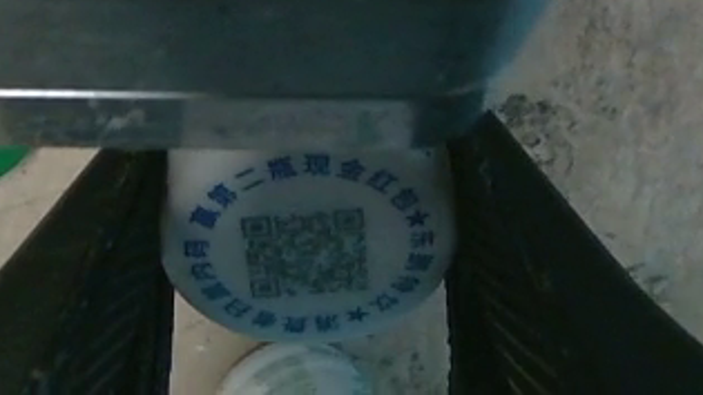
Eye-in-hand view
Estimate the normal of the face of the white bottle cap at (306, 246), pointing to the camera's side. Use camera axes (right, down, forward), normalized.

[0.09, 0.72, -0.68]

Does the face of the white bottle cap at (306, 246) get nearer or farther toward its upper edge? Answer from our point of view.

Nearer.

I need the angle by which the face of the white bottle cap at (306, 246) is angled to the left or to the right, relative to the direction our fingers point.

To the right by 3 deg.

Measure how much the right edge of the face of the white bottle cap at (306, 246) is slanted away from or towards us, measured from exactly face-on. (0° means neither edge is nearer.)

Away from us by 4 deg.

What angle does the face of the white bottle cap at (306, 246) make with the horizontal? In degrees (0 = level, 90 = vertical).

29 deg.

